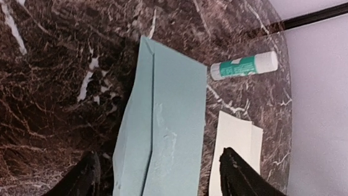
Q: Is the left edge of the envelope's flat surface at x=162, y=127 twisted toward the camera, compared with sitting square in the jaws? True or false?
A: True
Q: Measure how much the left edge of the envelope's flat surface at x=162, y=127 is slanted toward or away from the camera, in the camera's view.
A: Toward the camera by 43°
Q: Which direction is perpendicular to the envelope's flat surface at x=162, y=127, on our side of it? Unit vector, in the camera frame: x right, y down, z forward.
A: (0.72, -0.05, -0.70)
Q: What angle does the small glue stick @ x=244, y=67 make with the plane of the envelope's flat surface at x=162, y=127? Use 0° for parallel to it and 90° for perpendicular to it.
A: 88°
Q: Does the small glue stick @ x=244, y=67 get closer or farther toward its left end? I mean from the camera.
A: Farther
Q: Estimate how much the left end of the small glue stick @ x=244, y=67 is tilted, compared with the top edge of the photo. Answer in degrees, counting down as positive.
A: 10
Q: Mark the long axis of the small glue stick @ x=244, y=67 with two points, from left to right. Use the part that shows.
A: x=210, y=72 and x=278, y=61
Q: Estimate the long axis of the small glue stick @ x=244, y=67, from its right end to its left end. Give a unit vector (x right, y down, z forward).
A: (-0.73, 0.03, 0.68)
